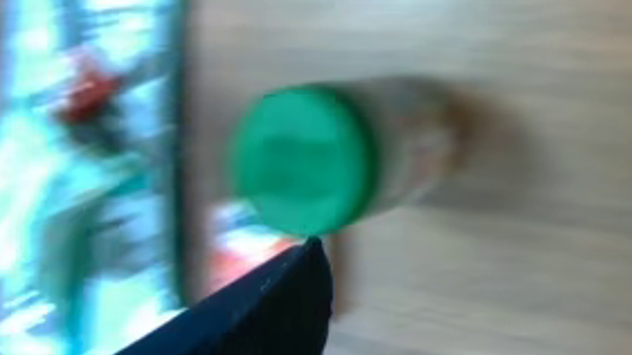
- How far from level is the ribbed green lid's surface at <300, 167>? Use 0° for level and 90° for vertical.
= 1 deg
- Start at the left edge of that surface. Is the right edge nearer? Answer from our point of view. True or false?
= True
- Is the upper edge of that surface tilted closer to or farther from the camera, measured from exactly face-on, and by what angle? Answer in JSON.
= {"direction": "closer", "degrees": 12}
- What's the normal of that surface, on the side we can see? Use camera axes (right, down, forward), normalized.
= [-0.61, 0.18, -0.77]
